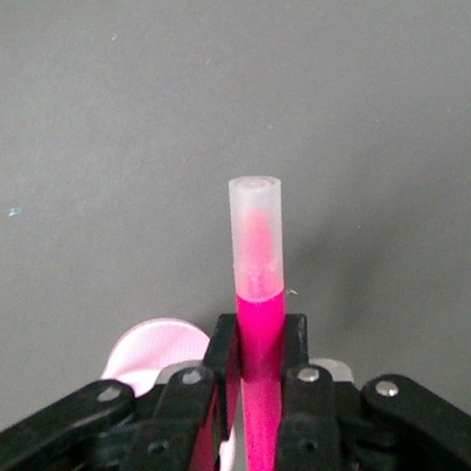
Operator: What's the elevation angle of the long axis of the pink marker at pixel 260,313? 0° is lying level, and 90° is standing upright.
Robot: 12°
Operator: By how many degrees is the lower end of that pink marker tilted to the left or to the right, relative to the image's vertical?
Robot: 1° to the right
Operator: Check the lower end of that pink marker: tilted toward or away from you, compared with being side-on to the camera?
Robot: away from me
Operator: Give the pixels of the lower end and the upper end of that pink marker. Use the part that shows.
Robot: 264,470 and 257,176
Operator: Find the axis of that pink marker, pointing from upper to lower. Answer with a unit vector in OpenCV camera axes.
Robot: x=0.04, y=0.94, z=0.33
